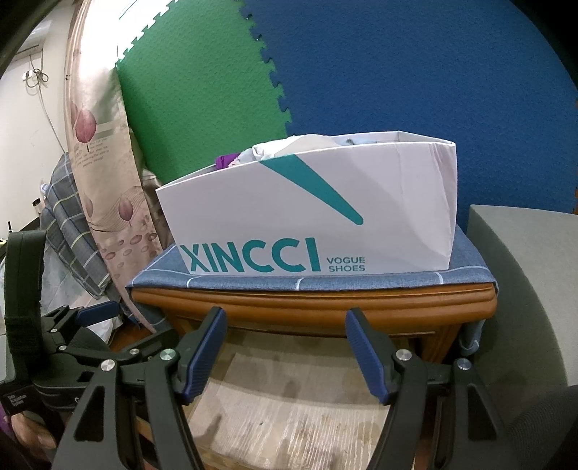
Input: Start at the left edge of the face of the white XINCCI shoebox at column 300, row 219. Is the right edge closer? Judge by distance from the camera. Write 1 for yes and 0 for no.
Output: 1
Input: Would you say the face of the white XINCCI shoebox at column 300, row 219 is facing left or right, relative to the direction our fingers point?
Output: left
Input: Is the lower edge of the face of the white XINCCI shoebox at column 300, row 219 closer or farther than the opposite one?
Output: farther
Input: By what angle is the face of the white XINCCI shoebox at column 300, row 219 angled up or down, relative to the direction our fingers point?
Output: down by 21 degrees
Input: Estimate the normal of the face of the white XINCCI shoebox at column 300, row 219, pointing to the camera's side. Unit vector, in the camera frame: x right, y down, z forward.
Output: x=-0.27, y=0.50, z=-0.82
